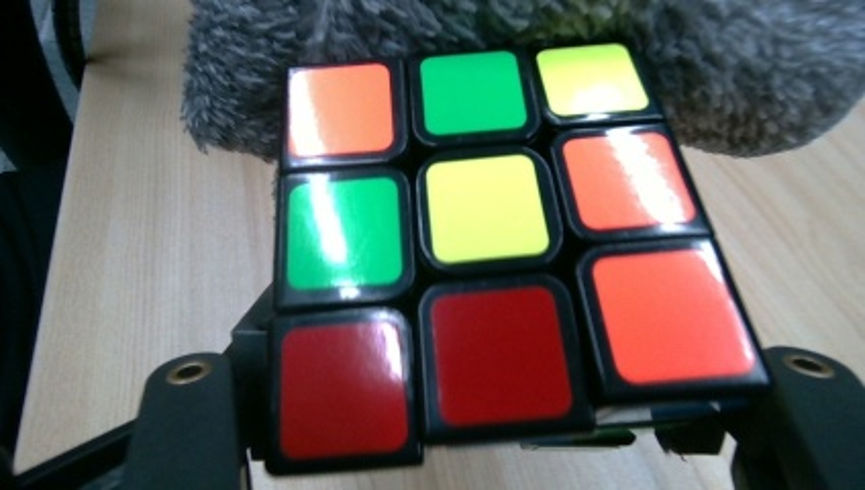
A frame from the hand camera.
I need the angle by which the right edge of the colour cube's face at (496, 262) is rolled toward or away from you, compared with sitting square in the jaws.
Toward by 4°
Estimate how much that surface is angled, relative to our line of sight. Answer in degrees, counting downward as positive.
-19
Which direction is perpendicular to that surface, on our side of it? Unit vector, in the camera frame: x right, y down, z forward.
(-0.06, -0.37, -0.93)
